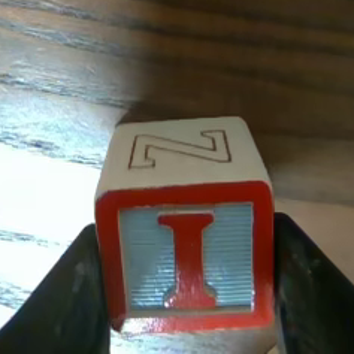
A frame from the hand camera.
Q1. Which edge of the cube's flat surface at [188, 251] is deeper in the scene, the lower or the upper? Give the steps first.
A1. Normal (right, down, forward): (-0.01, 0.42, -0.91)
Result: lower

